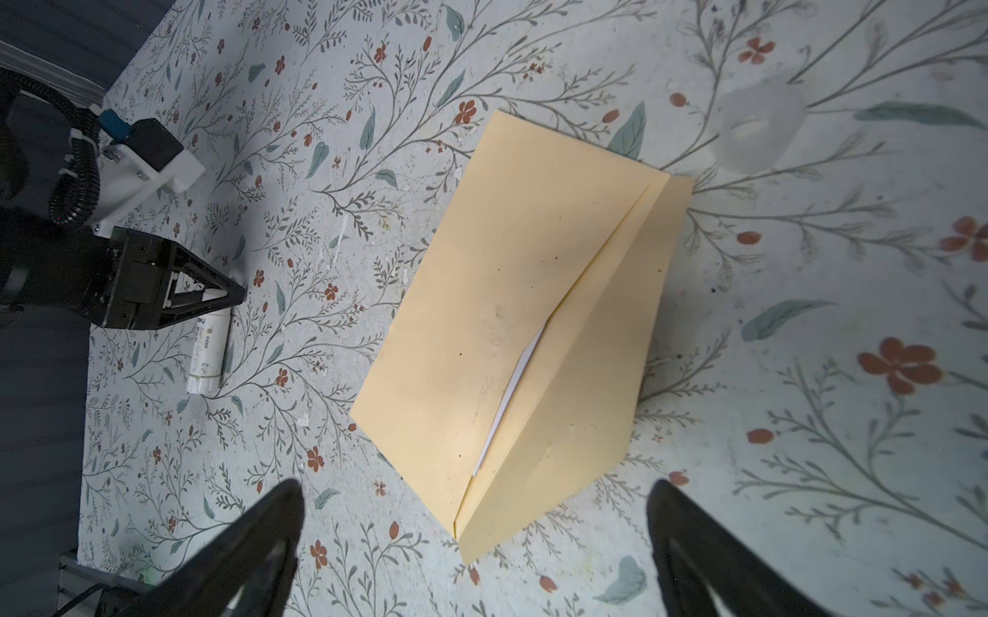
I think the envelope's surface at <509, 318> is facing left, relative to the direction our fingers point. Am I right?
Yes
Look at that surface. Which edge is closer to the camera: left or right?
Right
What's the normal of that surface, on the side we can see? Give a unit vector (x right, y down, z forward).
[-0.40, -0.07, -0.91]
